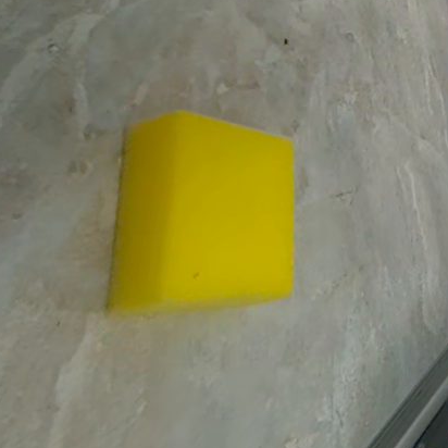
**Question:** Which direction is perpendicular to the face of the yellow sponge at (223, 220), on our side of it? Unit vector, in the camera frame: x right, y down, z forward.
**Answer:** x=0.76, y=-0.13, z=-0.63

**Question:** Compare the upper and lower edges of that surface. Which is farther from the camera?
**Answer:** Upper.

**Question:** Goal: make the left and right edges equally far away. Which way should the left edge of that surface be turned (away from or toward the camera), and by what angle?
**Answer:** Turn it away from the camera by 50 degrees.

